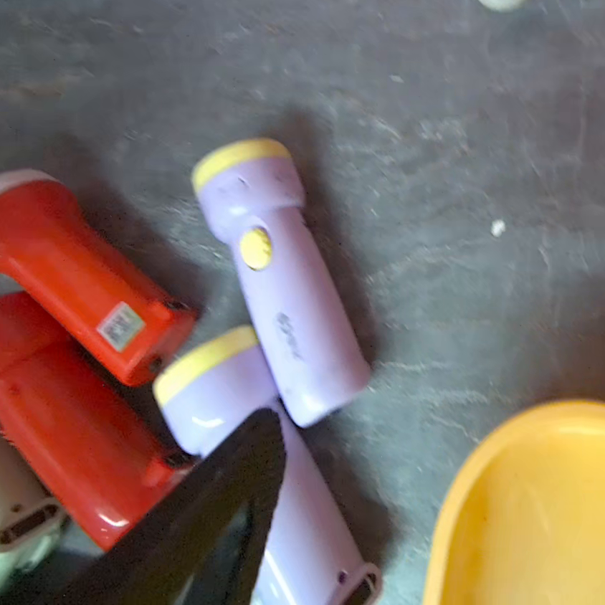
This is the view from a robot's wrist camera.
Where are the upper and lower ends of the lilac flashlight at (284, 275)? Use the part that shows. (236, 142) and (333, 411)
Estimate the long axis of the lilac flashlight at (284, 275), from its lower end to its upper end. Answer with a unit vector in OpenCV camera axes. (-0.38, -0.91, 0.18)
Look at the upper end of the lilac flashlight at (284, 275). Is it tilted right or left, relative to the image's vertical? left
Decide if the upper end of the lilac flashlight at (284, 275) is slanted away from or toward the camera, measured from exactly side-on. away
